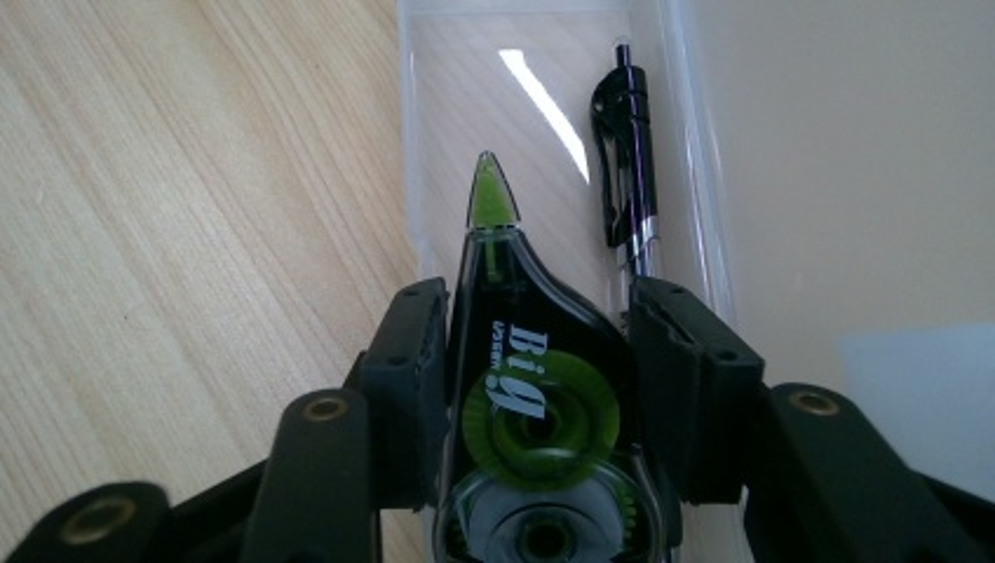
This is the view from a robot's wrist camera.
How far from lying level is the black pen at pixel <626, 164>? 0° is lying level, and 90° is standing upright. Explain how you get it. Ends: upper <616, 46>; lower <636, 274>
Axis, lower to upper (right, down, forward): (-0.08, -1.00, 0.04)
Up: (0.07, -0.17, -0.98)
Result: 7 degrees
